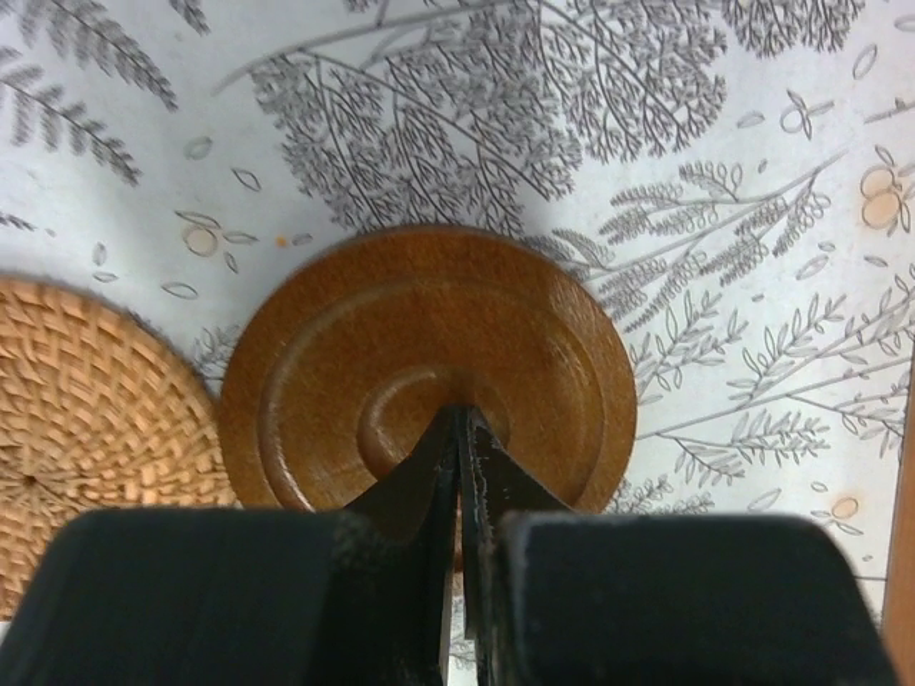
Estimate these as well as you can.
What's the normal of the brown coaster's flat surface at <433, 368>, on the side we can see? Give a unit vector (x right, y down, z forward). [0.10, 0.31, -0.94]
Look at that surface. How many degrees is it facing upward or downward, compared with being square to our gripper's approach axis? 31° upward.
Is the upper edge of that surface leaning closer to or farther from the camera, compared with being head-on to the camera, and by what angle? 21° closer to the camera.
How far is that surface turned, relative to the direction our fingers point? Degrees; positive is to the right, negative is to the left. 8
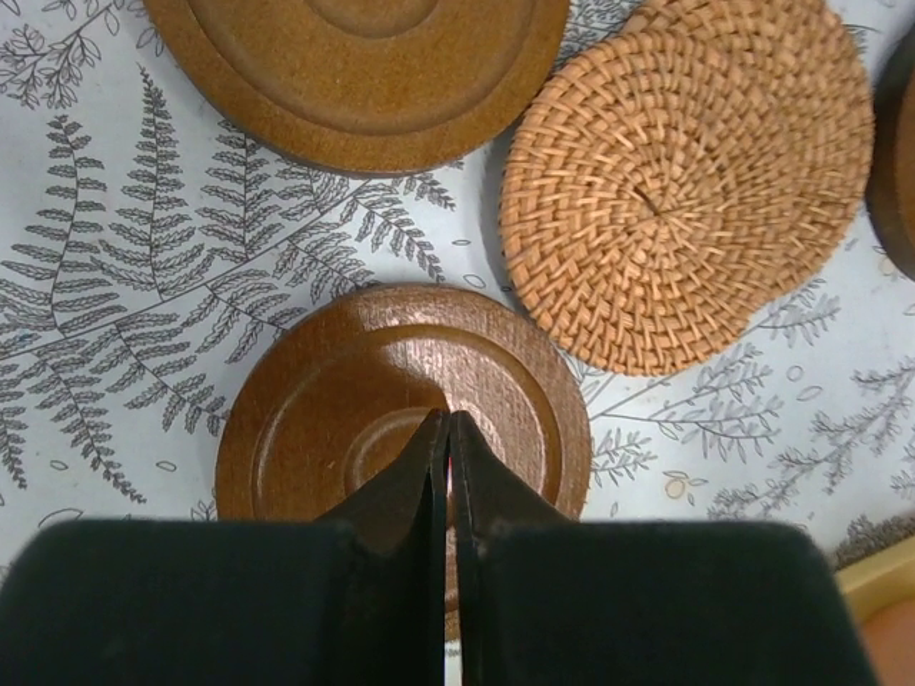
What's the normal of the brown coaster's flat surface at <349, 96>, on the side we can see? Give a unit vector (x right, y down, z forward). [0.28, 0.10, -0.95]
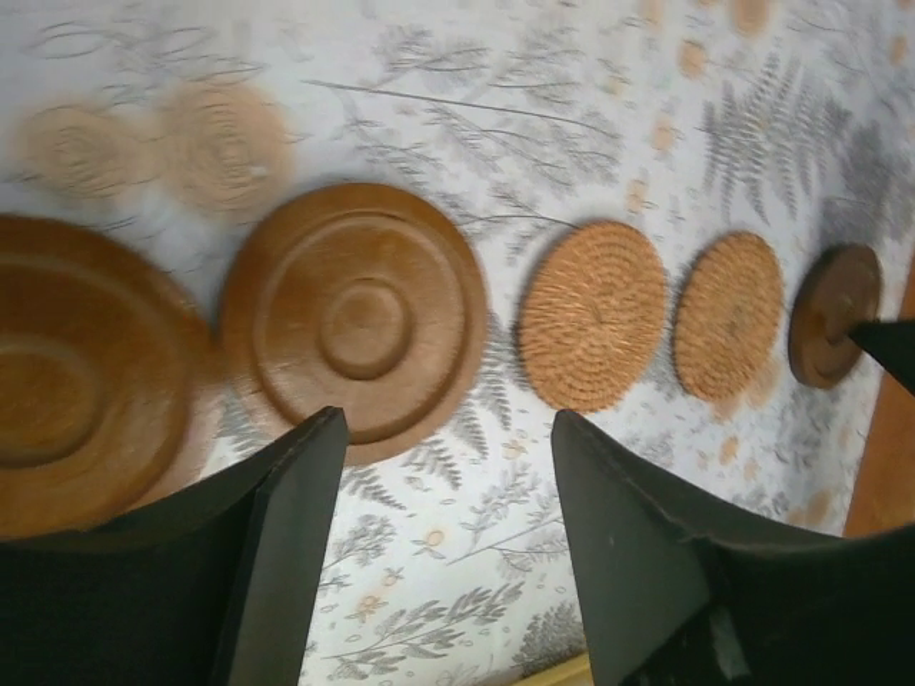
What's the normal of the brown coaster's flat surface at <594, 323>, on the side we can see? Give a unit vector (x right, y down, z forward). [0.50, 0.23, -0.83]
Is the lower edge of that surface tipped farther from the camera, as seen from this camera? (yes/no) Yes.
